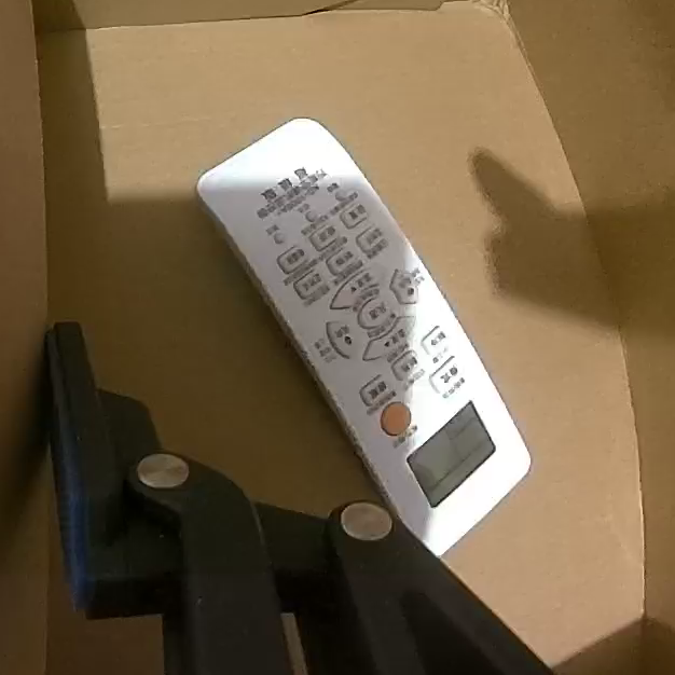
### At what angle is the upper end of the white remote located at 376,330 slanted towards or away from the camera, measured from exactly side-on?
towards the camera by 7°

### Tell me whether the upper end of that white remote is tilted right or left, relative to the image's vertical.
left

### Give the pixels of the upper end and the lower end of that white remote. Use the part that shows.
250,138 and 482,529

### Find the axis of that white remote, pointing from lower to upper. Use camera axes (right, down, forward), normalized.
x=-0.54, y=-0.84, z=-0.09

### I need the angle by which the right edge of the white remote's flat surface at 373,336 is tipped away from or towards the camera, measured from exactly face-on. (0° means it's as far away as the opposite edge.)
away from the camera by 22°

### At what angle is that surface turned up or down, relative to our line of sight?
up by 7°

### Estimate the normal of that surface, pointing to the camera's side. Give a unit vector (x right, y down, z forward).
x=0.32, y=-0.11, z=-0.94

